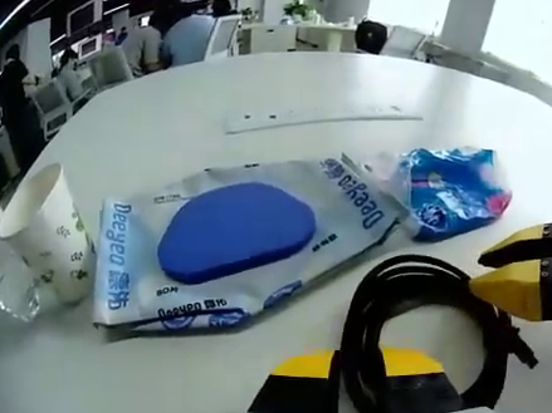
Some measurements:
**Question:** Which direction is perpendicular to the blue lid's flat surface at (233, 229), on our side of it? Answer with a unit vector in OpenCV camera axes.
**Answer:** x=-0.02, y=-0.71, z=-0.70

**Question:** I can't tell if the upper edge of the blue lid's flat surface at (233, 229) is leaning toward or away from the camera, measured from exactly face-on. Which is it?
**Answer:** Away from the camera.

